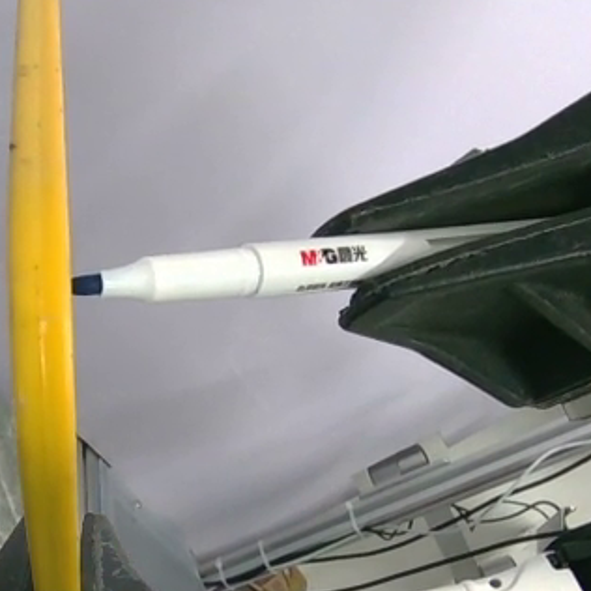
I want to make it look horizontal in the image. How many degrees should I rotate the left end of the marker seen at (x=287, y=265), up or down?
Turn it up by 8°
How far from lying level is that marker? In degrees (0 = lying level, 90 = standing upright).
45°
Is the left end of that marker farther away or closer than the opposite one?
Closer
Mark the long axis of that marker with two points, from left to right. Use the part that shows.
(x=74, y=295) and (x=534, y=231)
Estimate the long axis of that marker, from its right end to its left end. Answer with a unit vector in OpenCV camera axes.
x=-0.80, y=0.11, z=-0.59
